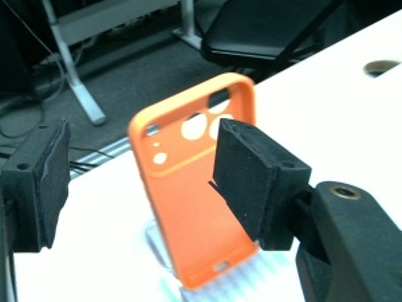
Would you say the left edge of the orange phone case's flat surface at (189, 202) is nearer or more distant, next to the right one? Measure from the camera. Nearer.
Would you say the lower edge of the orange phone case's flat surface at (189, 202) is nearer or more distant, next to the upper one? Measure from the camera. More distant.
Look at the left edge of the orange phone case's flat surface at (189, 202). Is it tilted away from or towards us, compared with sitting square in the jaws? Towards us.
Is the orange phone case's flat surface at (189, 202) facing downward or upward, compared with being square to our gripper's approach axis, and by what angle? Downward by 6 deg.
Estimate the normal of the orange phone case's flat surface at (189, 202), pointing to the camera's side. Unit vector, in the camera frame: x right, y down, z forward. (0.56, 0.40, -0.73)
